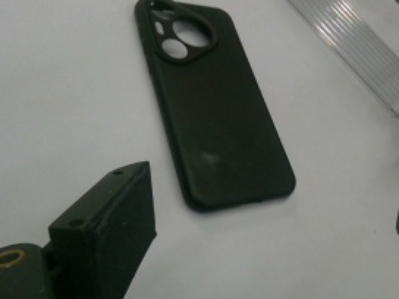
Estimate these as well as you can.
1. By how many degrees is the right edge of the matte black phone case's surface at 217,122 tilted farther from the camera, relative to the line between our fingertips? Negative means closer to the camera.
24
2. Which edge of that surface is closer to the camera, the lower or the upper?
The lower edge.
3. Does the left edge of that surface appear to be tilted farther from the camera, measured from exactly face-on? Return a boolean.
False
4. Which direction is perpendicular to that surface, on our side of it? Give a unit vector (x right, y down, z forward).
x=0.29, y=-0.48, z=-0.83
